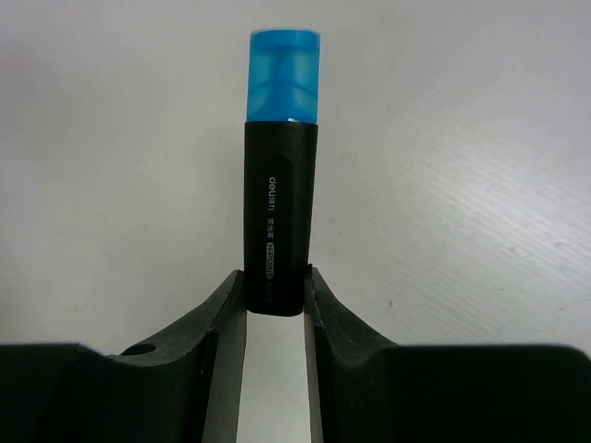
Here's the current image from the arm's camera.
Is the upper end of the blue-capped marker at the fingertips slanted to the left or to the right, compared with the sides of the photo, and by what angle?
3° to the right
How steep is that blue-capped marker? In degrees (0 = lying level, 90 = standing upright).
9°
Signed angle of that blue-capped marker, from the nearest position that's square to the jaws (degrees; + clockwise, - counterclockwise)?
5
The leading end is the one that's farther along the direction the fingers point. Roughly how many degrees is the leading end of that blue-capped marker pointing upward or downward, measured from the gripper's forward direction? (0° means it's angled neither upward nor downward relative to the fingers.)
48° upward
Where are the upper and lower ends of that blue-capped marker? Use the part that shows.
(285, 29) and (272, 314)
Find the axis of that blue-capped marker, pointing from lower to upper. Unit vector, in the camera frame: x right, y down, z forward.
x=0.05, y=-0.99, z=-0.11
